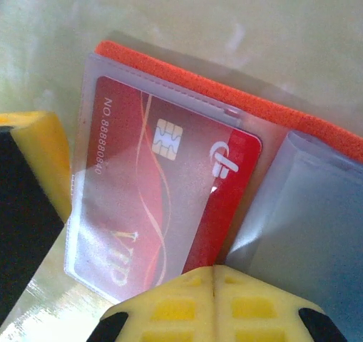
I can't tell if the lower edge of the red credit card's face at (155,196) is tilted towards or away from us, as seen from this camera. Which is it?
away from us

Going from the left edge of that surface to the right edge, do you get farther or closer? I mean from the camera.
closer

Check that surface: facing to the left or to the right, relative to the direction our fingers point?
to the left

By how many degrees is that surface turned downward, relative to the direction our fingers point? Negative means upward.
-7

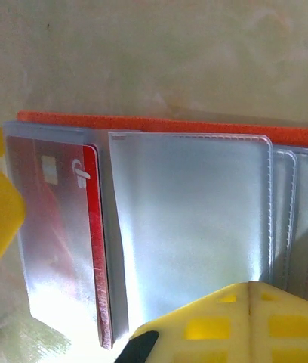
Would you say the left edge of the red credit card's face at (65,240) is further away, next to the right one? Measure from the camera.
yep

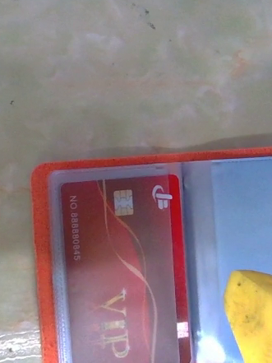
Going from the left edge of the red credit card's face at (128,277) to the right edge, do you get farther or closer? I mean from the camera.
farther

